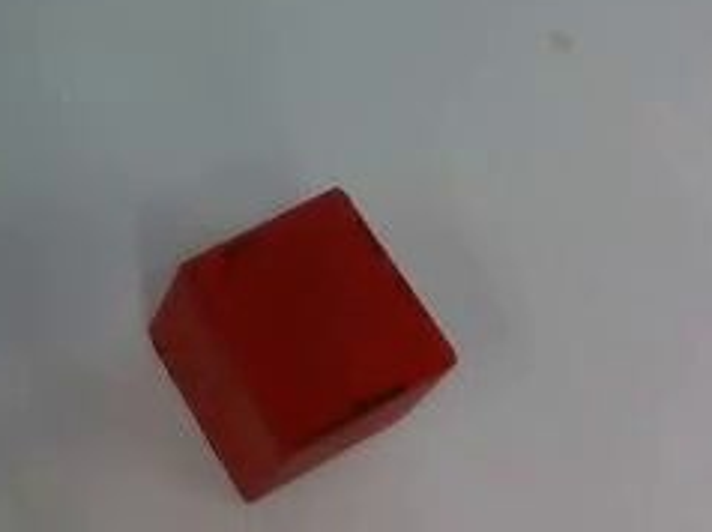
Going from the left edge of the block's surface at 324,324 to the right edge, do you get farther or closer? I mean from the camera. farther
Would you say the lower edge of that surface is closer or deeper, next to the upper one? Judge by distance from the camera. closer
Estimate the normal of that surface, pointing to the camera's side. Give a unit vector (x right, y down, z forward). (0.23, -0.37, -0.90)
